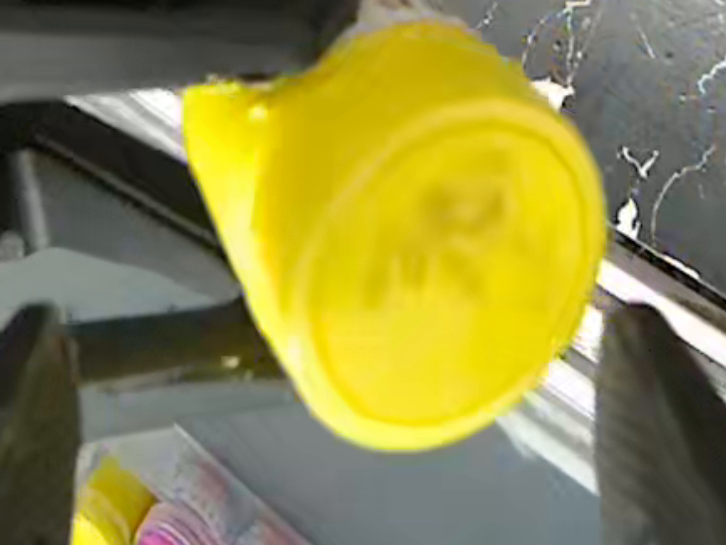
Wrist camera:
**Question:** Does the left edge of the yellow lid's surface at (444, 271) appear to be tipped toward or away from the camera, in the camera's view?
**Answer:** Toward the camera

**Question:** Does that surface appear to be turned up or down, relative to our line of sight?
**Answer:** Down

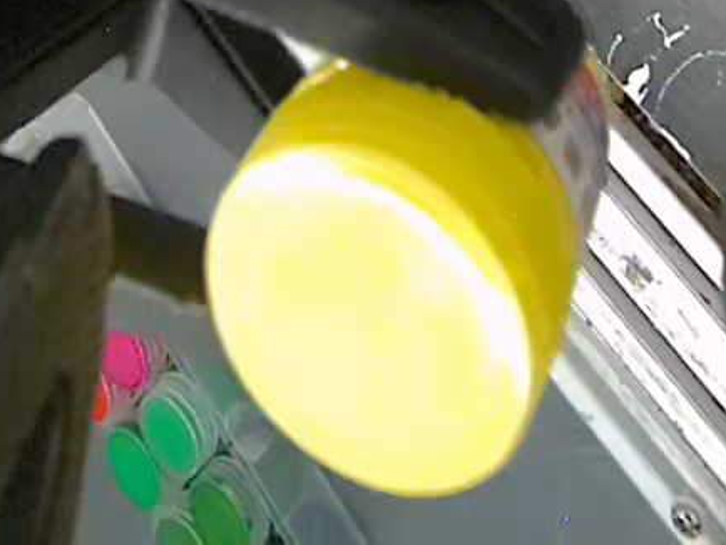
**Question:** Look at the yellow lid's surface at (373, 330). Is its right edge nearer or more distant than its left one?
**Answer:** Nearer

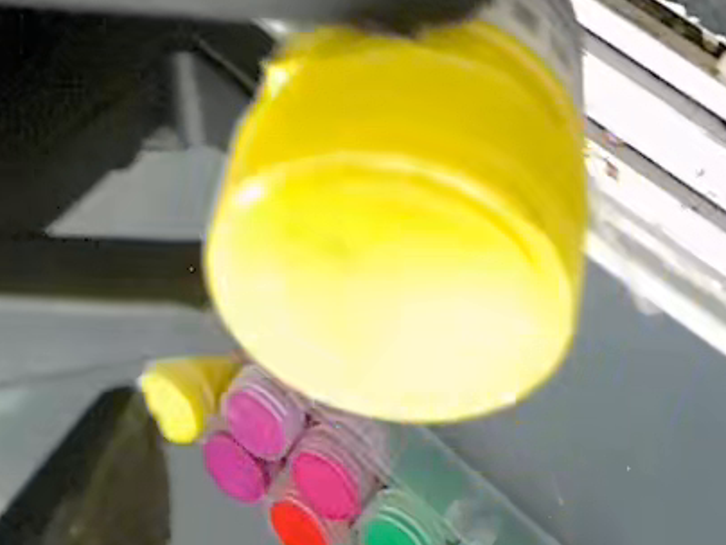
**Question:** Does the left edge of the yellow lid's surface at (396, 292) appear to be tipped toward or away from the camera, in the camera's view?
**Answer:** Away from the camera

